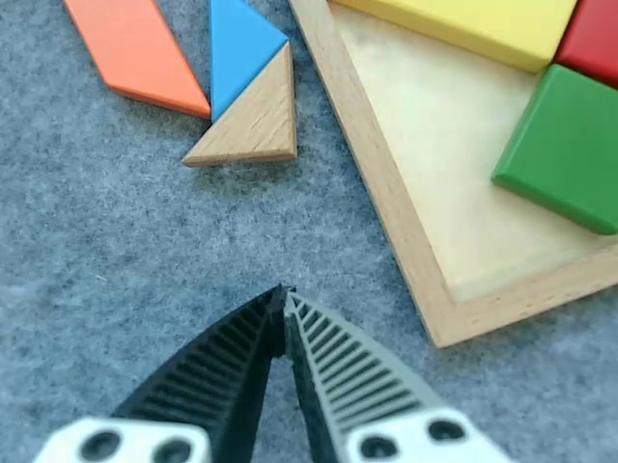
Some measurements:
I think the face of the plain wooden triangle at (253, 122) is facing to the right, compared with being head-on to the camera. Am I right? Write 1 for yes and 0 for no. 0
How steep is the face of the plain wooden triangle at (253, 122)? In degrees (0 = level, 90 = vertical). 4 deg.
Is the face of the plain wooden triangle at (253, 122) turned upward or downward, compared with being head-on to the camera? Upward.
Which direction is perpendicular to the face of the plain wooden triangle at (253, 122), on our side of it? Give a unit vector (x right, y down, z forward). x=-0.12, y=-0.12, z=-0.99
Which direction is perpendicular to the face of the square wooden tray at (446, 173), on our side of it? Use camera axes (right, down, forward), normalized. x=-0.11, y=-0.06, z=-0.99
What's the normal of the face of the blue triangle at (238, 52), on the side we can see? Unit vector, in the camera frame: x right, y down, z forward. x=-0.09, y=-0.06, z=-0.99
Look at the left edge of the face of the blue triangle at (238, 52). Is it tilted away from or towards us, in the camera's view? Away from us.
